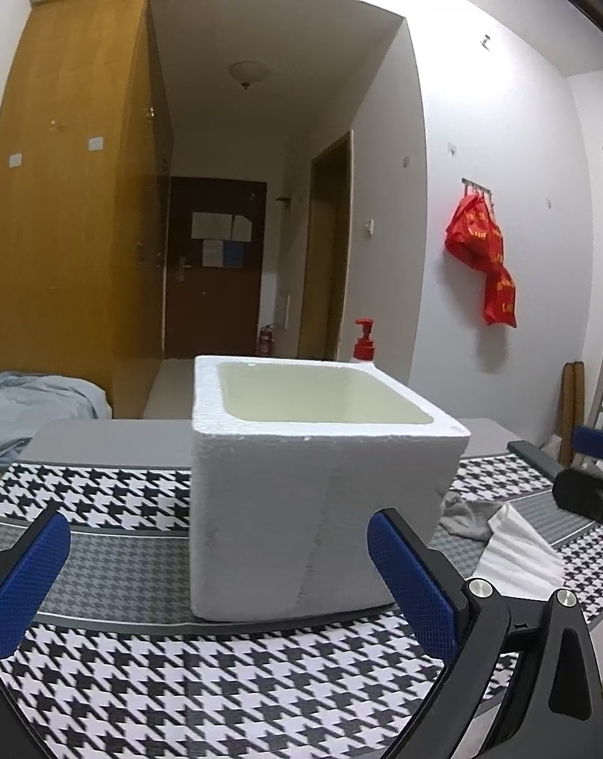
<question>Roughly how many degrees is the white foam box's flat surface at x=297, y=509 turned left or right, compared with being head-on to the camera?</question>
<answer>18° right</answer>
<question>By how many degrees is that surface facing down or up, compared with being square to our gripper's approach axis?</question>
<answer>6° down</answer>
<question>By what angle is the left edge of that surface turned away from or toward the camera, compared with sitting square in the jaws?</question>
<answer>2° toward</answer>
